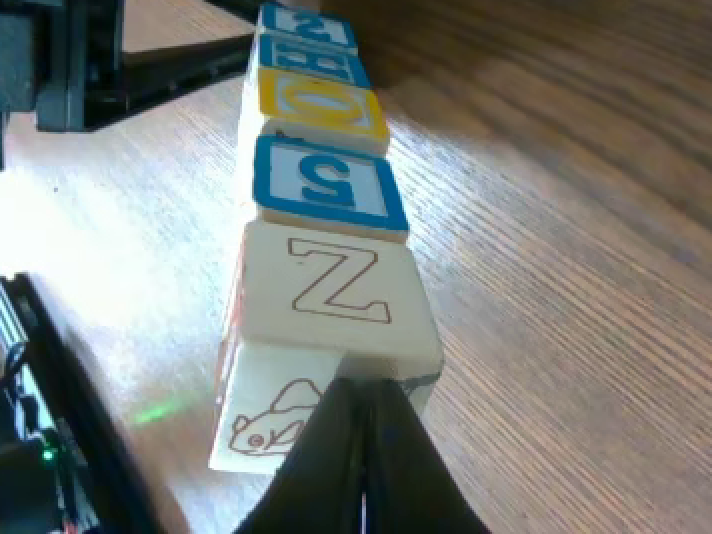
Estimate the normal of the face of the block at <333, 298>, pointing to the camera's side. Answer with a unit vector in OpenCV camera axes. [0.21, -0.77, -0.60]
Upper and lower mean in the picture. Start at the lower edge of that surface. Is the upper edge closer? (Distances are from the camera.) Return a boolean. False
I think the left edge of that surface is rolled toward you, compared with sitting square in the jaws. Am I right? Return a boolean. True
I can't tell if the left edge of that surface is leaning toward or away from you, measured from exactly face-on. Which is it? Toward.
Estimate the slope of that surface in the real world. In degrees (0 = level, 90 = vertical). 85 degrees.
